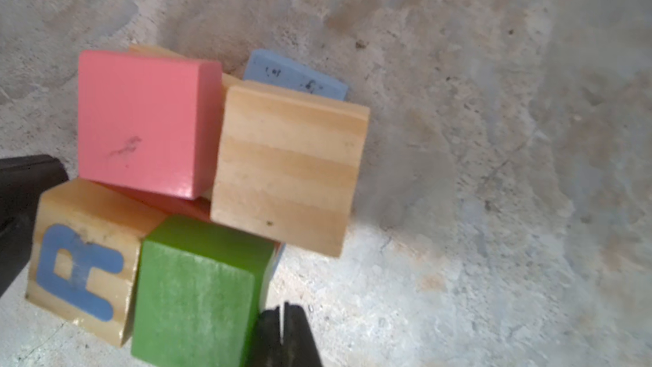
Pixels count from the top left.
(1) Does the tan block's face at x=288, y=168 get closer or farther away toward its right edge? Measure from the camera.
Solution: closer
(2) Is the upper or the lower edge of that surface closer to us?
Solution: the upper edge
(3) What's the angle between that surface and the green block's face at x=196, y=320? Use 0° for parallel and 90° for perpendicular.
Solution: 0°
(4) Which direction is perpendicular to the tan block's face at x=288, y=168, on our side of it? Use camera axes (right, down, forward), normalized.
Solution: [-0.11, 0.28, -0.95]
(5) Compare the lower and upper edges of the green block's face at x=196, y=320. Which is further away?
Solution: the lower edge
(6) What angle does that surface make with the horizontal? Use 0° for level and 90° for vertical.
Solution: 2°
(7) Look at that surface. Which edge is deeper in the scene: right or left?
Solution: the left edge
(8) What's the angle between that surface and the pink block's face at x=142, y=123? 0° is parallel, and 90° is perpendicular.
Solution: 1°
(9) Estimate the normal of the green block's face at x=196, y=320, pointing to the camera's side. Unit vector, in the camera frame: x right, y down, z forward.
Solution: [-0.11, 0.28, -0.95]
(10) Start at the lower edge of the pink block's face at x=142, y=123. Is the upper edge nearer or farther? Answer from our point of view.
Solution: nearer
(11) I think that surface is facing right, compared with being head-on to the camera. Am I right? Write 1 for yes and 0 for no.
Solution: 0
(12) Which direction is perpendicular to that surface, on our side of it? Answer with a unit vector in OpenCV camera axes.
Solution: [-0.12, 0.28, -0.95]
